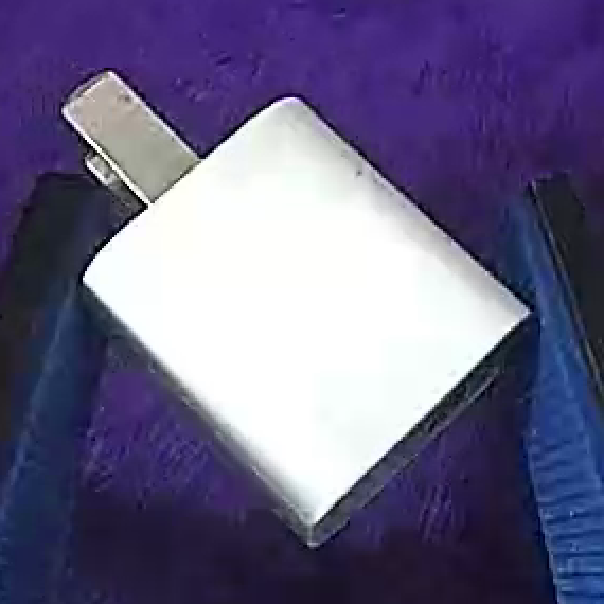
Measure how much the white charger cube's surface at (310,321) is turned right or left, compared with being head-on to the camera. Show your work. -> Normal (right, down, forward): (-0.01, -0.28, -0.96)
Result: 0°
